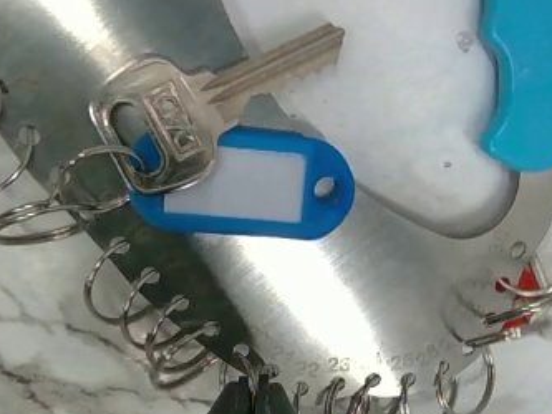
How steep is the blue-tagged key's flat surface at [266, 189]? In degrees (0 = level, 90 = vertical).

7°

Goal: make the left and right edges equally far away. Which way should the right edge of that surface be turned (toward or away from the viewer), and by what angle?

turn it 7° toward the viewer

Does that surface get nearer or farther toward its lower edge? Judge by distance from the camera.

farther

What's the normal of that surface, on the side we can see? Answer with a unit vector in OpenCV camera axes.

(0.14, 0.19, -0.97)

